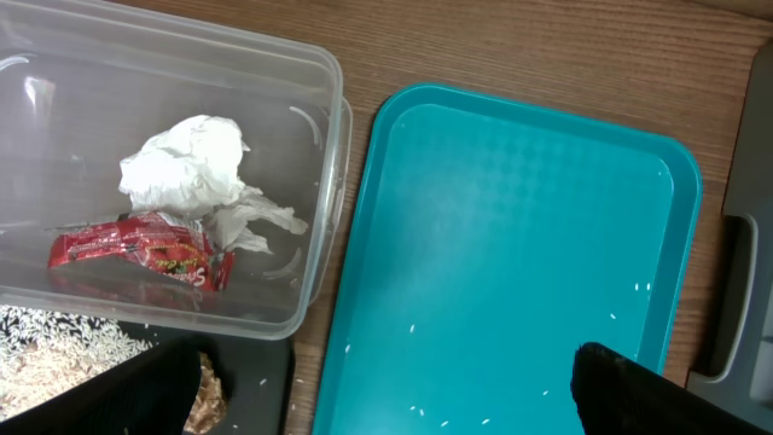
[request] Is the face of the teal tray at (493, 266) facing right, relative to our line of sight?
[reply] Yes.
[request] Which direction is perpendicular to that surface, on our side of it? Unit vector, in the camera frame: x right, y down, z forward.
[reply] [0.07, 0.03, -1.00]
